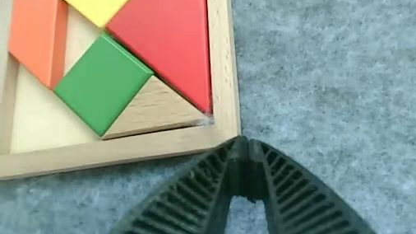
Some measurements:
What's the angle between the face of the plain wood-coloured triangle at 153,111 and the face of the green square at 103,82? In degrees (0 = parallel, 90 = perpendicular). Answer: 1 degree.
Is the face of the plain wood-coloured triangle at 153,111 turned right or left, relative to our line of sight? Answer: Left.
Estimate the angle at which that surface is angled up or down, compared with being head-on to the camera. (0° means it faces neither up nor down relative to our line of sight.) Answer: 12 degrees up.
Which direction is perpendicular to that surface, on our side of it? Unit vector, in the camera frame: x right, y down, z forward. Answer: x=-0.33, y=-0.17, z=-0.93
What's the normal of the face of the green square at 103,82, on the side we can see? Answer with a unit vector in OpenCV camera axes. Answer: x=-0.35, y=-0.18, z=-0.92
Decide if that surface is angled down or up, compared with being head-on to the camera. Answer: Up.
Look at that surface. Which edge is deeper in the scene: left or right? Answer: Left.
